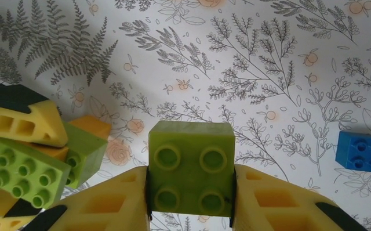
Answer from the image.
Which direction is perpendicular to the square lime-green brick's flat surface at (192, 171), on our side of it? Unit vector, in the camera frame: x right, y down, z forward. [-0.06, 0.14, -0.99]
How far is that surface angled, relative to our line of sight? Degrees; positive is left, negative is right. 2
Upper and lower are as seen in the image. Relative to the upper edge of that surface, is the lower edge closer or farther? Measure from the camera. farther
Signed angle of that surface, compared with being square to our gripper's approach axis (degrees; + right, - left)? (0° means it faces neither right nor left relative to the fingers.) -4
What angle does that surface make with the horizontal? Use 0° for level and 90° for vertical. 5°
